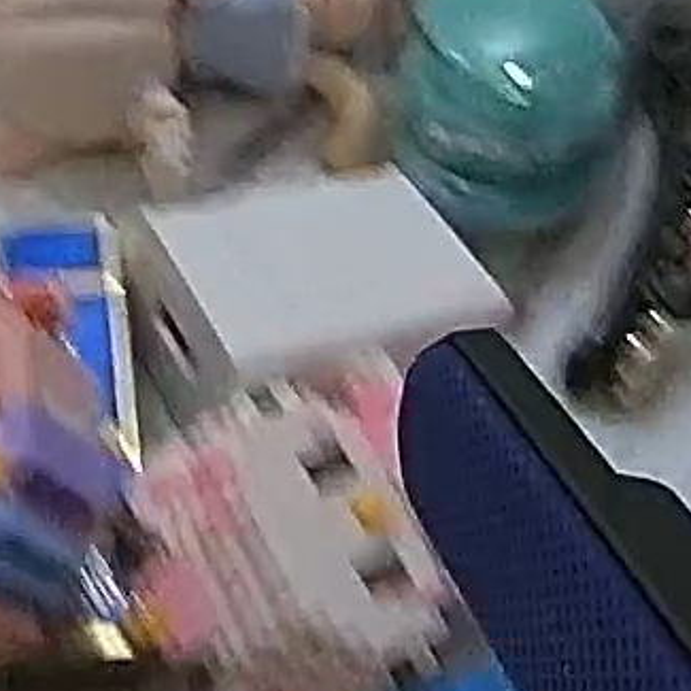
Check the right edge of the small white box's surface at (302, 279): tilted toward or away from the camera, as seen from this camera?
away
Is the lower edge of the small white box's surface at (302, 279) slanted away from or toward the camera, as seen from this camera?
toward
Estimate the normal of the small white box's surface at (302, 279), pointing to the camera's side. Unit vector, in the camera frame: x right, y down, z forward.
(0.18, -0.74, -0.65)
